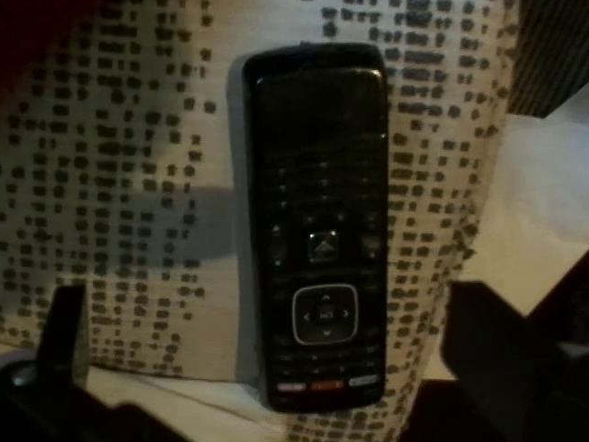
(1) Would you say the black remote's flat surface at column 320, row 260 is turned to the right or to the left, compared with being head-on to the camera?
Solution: right
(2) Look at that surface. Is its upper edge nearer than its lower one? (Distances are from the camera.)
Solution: yes
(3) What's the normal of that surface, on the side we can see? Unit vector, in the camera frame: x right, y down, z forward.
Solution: x=0.18, y=0.31, z=-0.93
